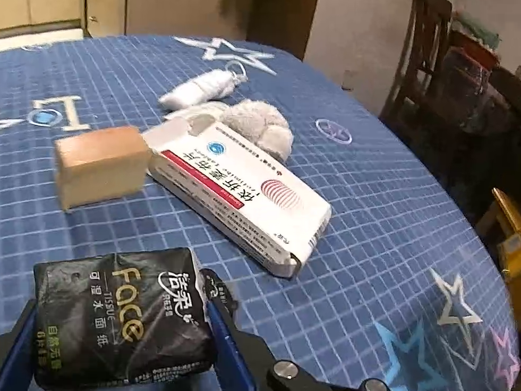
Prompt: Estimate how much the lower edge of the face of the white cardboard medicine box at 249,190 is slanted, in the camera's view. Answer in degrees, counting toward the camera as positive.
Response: 47

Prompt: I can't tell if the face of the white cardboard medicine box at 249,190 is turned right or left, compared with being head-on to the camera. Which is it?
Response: right

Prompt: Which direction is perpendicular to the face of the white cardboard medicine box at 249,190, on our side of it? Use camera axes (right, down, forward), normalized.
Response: (0.34, -0.69, -0.64)

